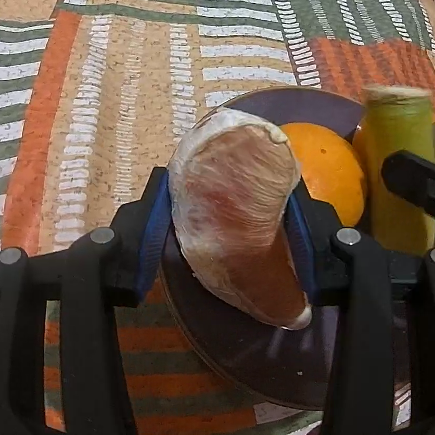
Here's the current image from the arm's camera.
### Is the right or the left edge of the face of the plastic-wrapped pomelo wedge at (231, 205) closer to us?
right

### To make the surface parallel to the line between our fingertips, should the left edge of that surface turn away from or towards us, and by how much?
turn it 12 degrees towards us

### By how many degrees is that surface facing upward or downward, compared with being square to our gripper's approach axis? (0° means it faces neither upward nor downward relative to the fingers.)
16 degrees up

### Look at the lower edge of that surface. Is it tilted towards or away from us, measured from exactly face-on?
away

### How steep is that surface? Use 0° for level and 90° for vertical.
45 degrees

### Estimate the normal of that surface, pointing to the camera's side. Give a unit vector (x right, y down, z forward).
[-0.23, 0.36, -0.90]

